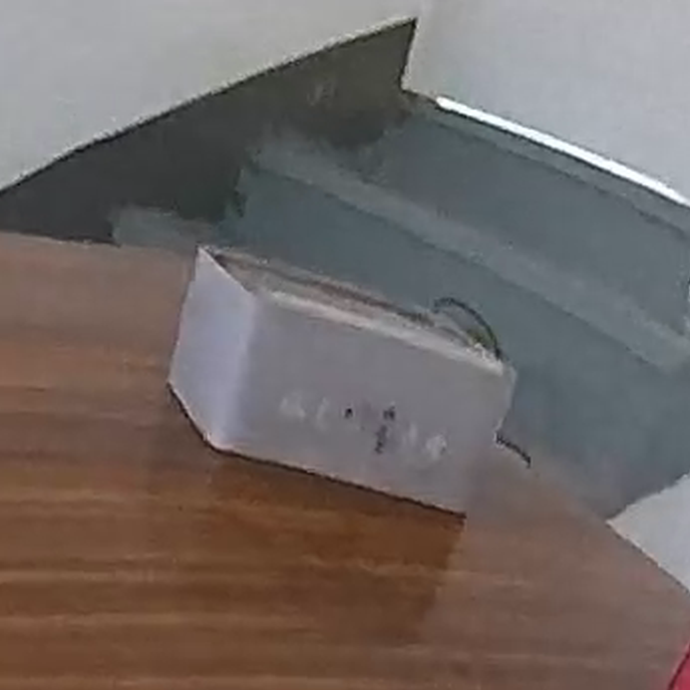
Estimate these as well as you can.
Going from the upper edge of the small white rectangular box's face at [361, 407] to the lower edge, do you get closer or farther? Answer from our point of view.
farther
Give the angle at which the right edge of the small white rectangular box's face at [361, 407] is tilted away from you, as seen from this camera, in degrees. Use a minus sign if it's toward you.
19
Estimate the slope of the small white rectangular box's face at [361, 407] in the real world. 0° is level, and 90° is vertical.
88 degrees
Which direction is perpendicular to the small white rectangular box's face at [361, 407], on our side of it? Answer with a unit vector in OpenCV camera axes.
[0.31, 0.25, -0.92]
